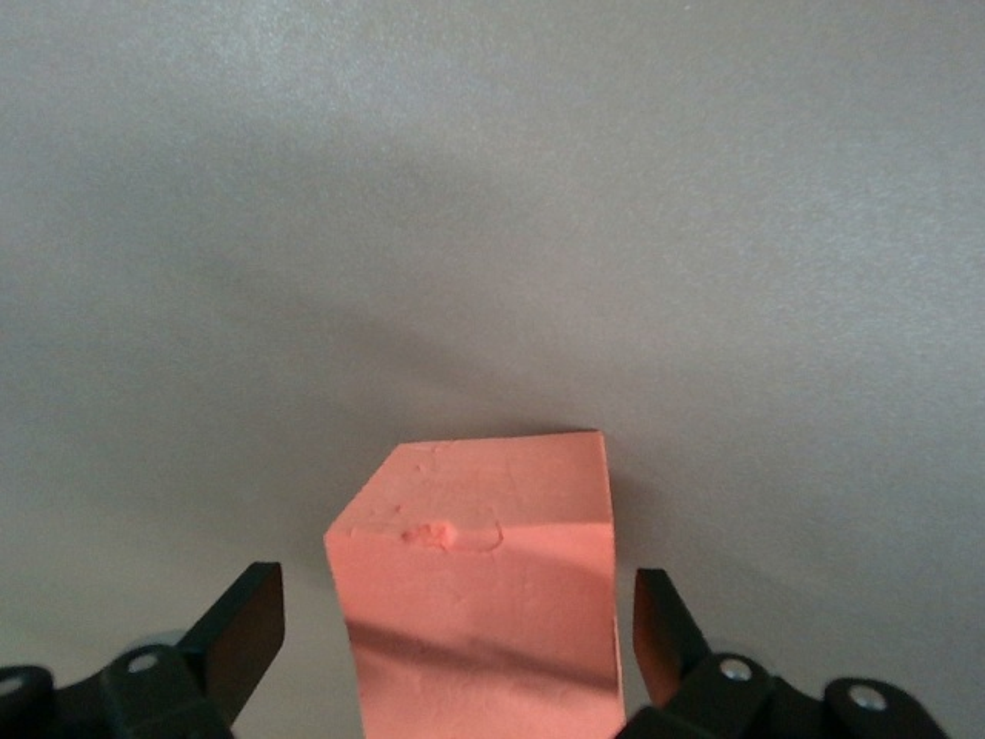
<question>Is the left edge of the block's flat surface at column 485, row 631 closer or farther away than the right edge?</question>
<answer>Farther away.</answer>
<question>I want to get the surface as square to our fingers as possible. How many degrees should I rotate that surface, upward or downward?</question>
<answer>Turn it upward by 7 degrees.</answer>
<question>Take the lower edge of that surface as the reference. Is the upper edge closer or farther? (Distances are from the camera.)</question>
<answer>Closer.</answer>
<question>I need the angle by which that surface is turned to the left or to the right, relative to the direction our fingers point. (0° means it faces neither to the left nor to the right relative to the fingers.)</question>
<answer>To the left by 6 degrees.</answer>
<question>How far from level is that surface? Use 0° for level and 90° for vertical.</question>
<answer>3 degrees.</answer>
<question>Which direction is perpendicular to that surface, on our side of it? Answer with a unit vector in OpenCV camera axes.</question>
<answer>(-0.11, 0.19, -0.97)</answer>
